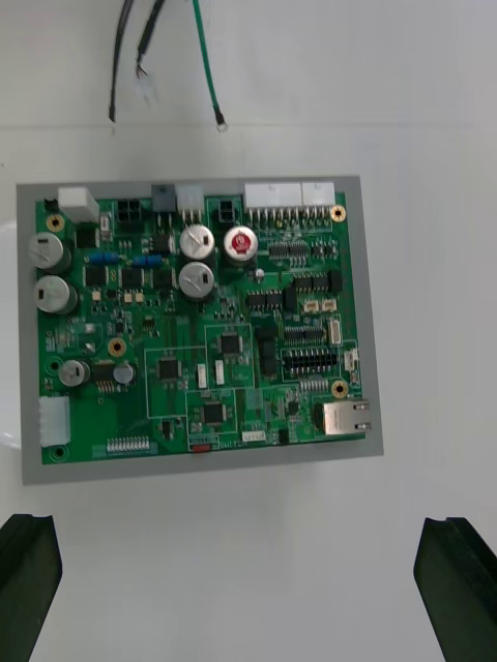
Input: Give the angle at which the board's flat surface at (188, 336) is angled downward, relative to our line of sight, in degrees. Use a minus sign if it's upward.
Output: -1
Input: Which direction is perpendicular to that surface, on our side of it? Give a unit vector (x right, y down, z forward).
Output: [0.08, -0.04, -1.00]
